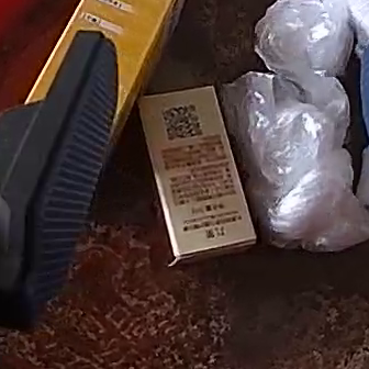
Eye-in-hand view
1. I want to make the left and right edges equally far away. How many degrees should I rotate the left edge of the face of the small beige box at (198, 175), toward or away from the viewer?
Turn it 7° away from the viewer
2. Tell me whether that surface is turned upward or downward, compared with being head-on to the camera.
Upward
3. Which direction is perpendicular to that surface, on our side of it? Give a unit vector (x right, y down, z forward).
(0.10, -0.22, -0.97)
